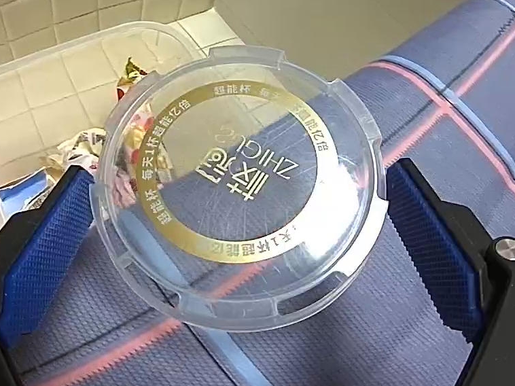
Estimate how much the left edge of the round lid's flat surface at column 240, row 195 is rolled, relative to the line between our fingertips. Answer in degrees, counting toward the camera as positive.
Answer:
-2
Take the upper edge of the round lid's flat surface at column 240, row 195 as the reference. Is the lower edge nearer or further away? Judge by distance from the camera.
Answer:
nearer
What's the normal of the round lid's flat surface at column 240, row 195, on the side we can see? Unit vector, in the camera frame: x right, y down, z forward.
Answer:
x=0.01, y=-0.30, z=-0.95
